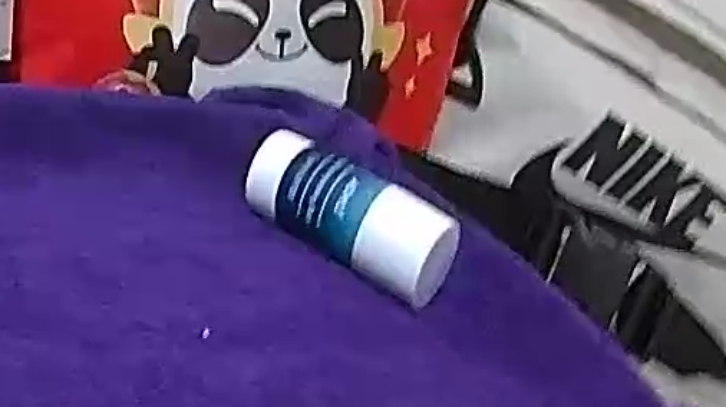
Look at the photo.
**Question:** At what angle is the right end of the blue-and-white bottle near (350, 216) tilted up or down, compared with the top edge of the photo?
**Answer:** Down by 30°

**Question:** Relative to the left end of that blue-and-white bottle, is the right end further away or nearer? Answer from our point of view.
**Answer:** Nearer

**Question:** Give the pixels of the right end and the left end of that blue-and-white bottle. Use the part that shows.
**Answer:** (447, 276) and (250, 162)

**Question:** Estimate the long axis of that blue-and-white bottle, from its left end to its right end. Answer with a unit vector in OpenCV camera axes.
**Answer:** x=0.83, y=0.43, z=-0.35

